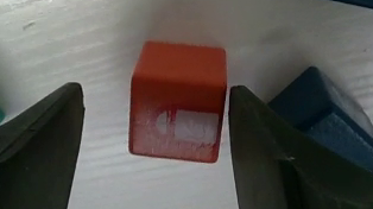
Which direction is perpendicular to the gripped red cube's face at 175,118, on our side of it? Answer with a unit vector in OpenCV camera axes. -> x=-0.08, y=0.39, z=-0.92
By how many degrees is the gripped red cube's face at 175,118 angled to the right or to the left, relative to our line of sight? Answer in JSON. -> {"direction": "left", "degrees": 6}
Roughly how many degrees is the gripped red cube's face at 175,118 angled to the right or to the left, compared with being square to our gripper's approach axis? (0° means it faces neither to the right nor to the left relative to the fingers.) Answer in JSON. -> {"direction": "left", "degrees": 7}
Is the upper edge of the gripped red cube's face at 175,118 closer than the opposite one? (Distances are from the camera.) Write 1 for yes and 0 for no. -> 1
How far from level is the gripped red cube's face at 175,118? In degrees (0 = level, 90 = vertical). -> 6 deg
